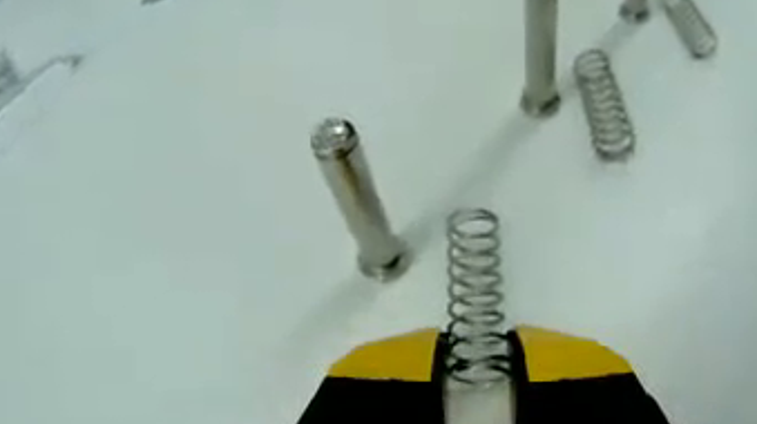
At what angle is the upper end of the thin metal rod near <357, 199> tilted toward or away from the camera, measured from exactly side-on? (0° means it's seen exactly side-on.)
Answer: toward by 50°
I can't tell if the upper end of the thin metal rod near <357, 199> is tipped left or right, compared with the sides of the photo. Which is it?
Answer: left
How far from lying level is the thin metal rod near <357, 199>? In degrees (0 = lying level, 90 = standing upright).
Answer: 89°
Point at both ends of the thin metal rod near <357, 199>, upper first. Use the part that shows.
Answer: <326, 119> and <390, 278>
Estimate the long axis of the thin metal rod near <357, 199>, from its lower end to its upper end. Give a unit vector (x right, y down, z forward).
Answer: x=-0.22, y=-0.60, z=-0.77
